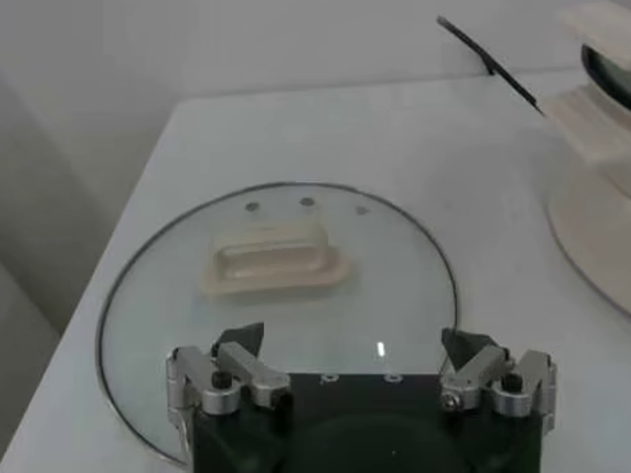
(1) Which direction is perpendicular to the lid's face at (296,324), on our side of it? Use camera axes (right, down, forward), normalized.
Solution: x=-0.08, y=-0.71, z=-0.70
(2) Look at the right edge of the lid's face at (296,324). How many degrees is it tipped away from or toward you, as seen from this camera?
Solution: Toward me by 8 degrees.
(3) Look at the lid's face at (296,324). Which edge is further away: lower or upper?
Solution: The upper edge.
